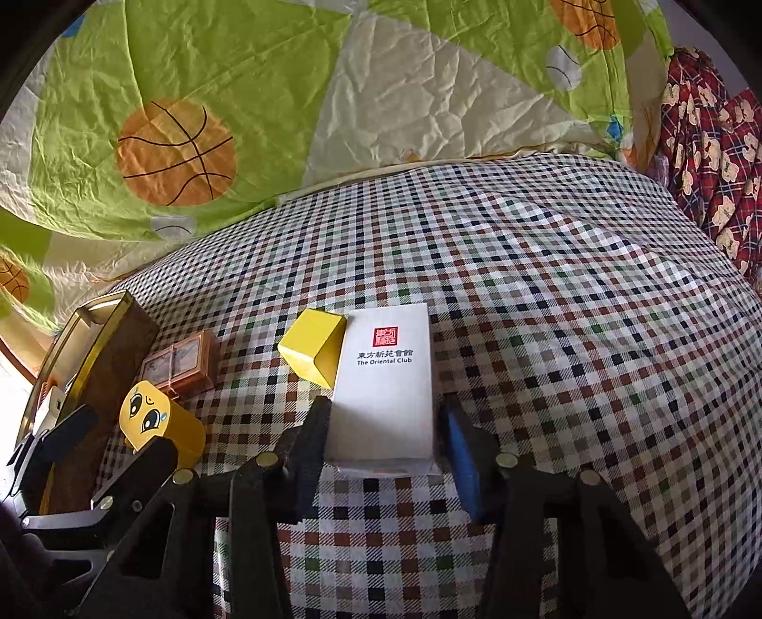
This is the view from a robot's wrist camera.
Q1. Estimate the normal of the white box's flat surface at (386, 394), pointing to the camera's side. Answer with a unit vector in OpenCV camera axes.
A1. [-0.20, -0.70, -0.68]

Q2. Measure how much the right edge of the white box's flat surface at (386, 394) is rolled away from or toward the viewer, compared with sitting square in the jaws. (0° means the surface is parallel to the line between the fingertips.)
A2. 11° toward.

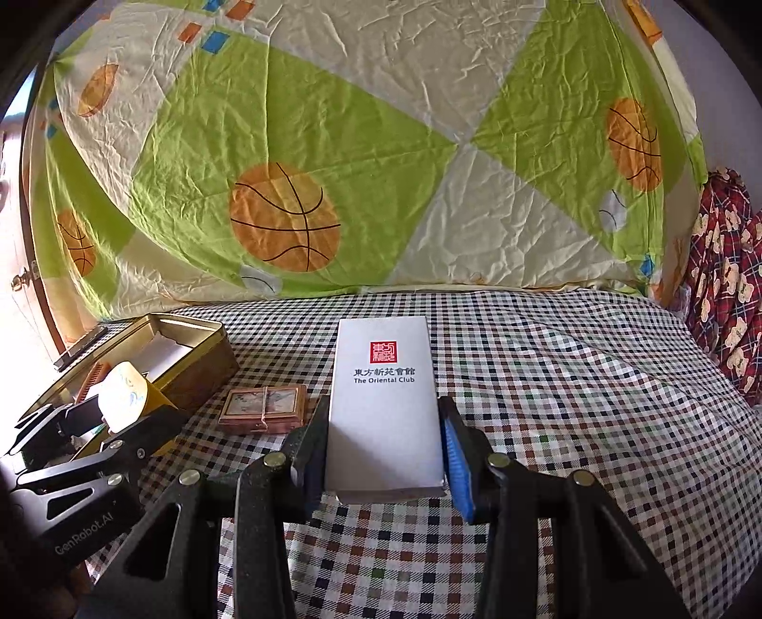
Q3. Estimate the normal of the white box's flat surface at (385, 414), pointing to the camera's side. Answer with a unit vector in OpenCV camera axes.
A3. [-0.05, -0.68, -0.73]

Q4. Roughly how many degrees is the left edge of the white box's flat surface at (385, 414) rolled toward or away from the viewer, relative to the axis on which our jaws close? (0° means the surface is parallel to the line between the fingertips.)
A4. 3° away.

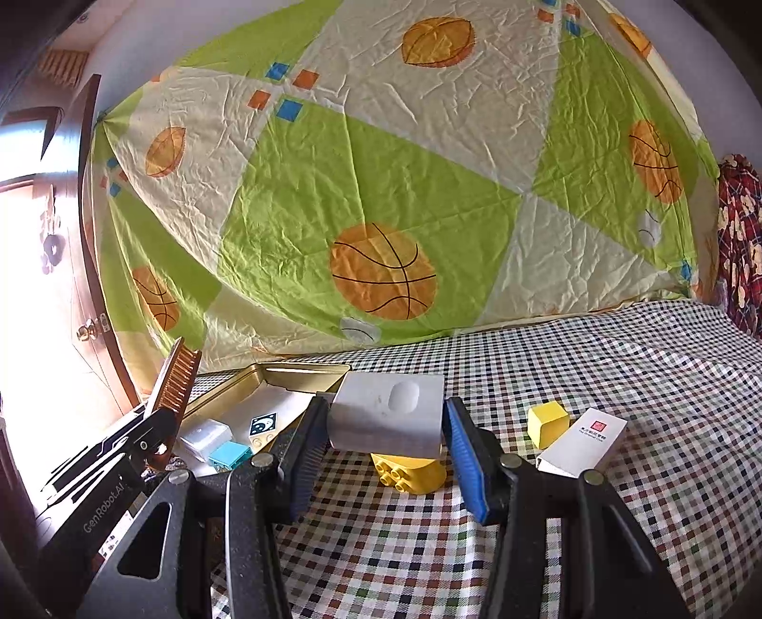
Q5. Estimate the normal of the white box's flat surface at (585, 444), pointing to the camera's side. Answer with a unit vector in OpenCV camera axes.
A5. [-0.22, -0.95, -0.23]

